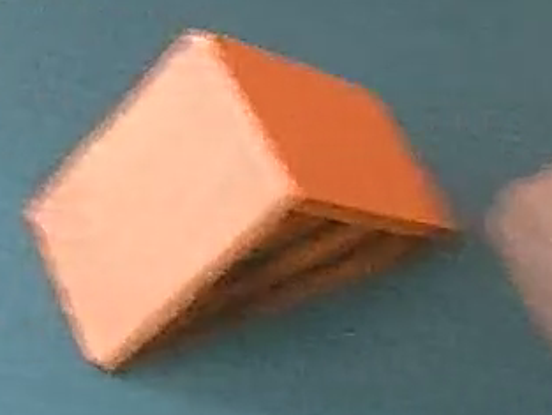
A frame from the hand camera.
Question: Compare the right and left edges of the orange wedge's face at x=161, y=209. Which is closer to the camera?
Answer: right

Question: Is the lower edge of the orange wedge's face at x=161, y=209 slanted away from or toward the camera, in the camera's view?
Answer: toward

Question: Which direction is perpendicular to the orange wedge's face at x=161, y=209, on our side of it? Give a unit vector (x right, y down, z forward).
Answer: (-0.62, -0.14, -0.77)

